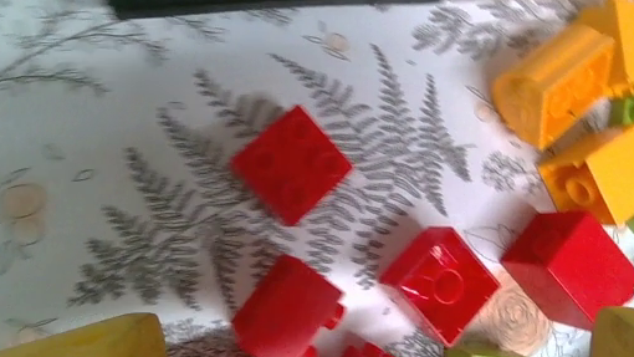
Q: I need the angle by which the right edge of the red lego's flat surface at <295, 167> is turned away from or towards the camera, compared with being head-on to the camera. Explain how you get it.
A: Normal (right, down, forward): (0.16, -0.11, -0.98)
Result: away from the camera by 7 degrees
